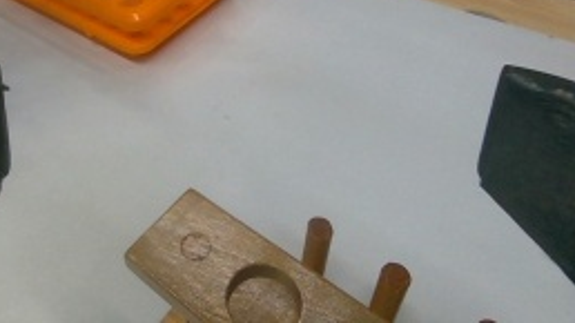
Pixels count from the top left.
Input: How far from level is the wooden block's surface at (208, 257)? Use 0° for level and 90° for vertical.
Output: 1°.
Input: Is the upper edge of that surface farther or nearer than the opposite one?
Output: Farther.
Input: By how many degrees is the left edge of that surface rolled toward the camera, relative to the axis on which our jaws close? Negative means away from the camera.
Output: -4
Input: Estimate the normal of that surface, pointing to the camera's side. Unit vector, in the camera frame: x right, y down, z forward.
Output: [0.07, -0.62, -0.78]
